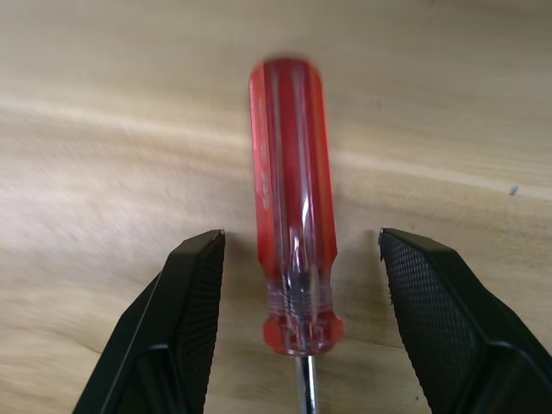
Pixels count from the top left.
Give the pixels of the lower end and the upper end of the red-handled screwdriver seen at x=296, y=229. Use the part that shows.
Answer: x=312, y=413 and x=280, y=57
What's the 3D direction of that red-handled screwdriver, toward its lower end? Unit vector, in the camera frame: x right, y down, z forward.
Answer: [0.08, 0.99, -0.14]
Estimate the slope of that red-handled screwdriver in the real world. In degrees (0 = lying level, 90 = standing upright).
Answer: 0°
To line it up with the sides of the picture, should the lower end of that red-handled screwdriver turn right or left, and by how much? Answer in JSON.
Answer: {"turn": "left", "degrees": 5}
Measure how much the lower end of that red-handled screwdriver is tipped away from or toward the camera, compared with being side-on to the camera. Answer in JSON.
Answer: {"direction": "toward", "degrees": 5}
